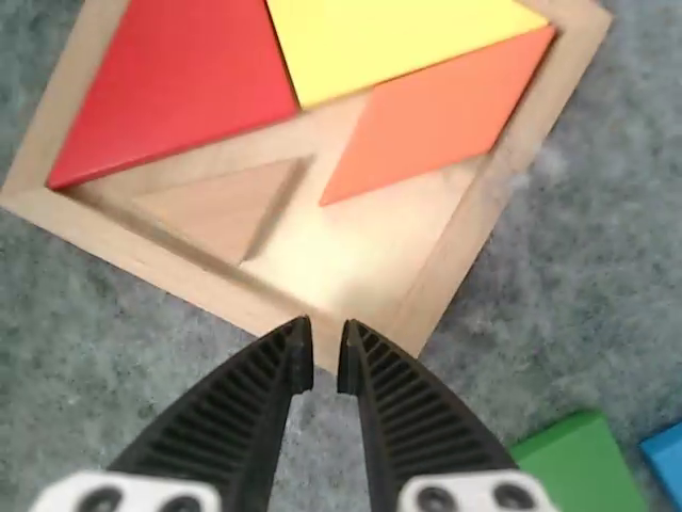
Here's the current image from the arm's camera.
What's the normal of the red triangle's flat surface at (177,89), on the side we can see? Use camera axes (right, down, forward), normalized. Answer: (-0.02, 0.12, -0.99)
